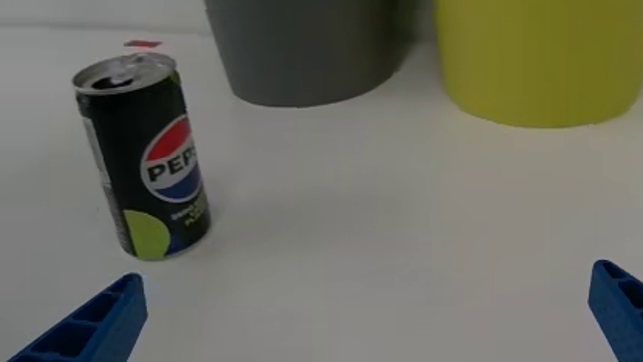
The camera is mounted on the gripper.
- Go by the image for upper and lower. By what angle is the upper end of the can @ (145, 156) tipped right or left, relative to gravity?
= 1° left
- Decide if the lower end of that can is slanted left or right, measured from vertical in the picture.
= right
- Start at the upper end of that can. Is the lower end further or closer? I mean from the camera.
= further
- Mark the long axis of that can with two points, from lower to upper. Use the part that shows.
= (173, 255) and (117, 56)
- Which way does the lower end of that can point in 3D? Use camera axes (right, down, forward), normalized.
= [0.14, 0.86, 0.49]
